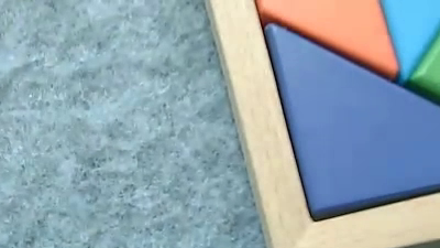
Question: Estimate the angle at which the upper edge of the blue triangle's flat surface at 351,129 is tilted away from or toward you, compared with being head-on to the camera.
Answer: Away by 15°

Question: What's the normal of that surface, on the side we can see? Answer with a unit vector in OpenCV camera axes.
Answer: [0.04, -0.28, -0.96]

